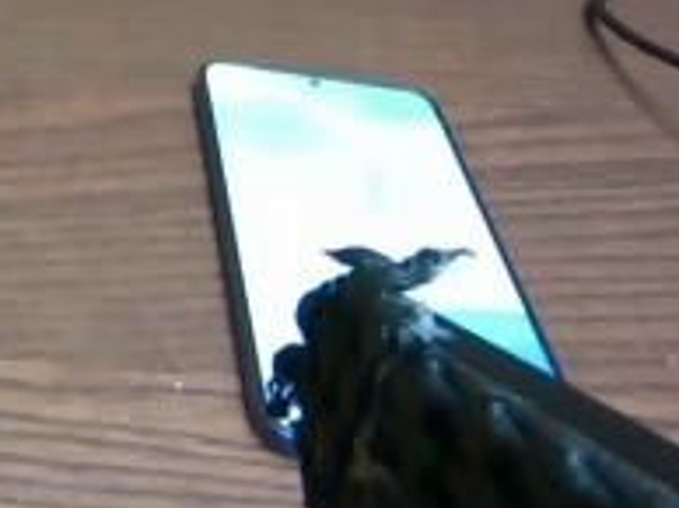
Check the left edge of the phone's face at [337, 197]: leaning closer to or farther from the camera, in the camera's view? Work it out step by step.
Normal (right, down, forward): x=0.29, y=-0.71, z=-0.64
Result: closer to the camera
